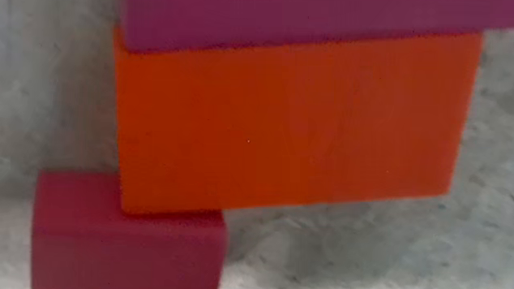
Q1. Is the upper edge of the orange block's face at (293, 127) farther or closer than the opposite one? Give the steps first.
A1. Normal (right, down, forward): [0.33, 0.43, -0.84]
Result: closer

